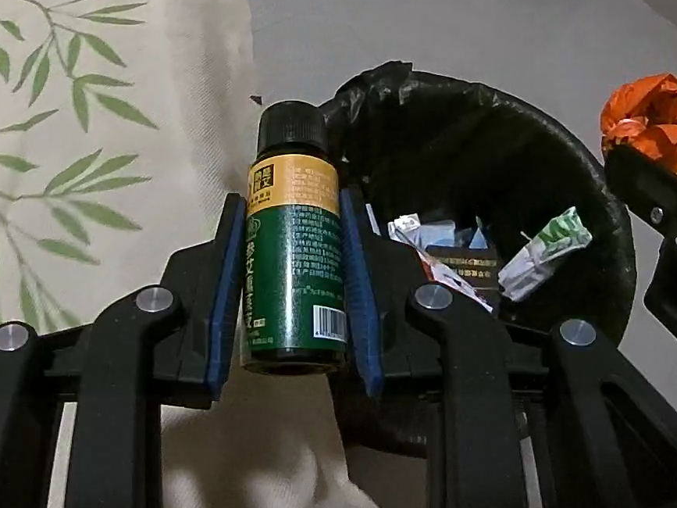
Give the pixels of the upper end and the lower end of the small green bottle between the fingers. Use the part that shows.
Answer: column 291, row 101 and column 294, row 374
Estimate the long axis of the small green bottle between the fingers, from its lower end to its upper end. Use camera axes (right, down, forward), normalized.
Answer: (-0.06, -0.92, 0.39)
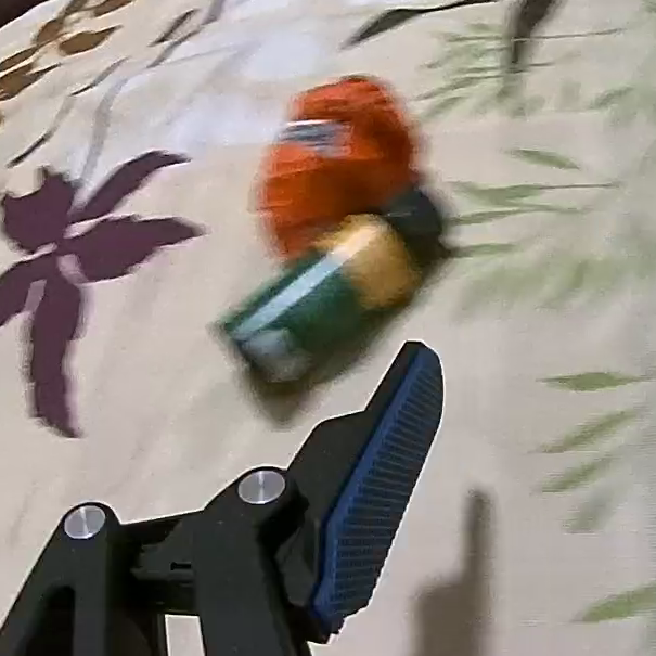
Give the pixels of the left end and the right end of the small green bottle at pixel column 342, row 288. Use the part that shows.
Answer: column 245, row 364 and column 442, row 213
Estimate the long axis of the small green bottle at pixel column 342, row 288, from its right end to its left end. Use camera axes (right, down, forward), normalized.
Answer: (-0.78, 0.61, -0.14)
